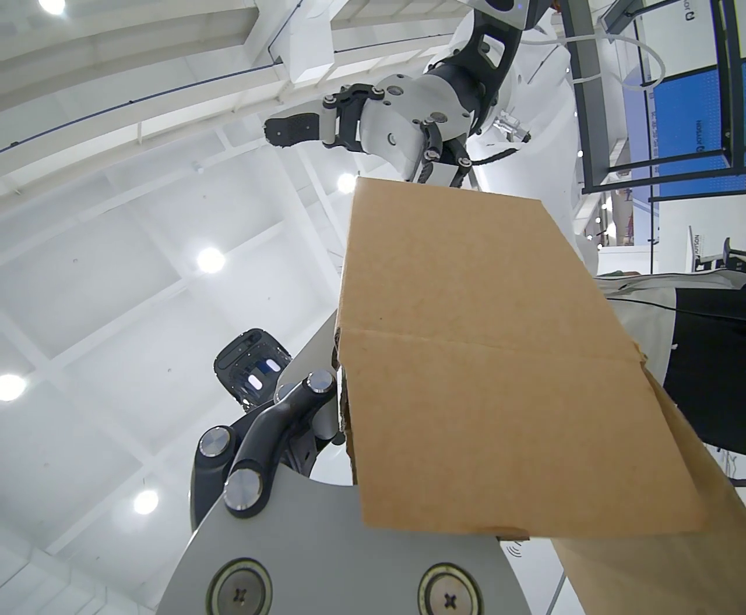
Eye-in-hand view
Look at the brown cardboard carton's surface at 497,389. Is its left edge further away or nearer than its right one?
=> nearer
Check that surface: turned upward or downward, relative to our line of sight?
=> up
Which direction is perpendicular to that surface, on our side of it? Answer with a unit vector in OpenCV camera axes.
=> (0.08, -0.57, -0.82)
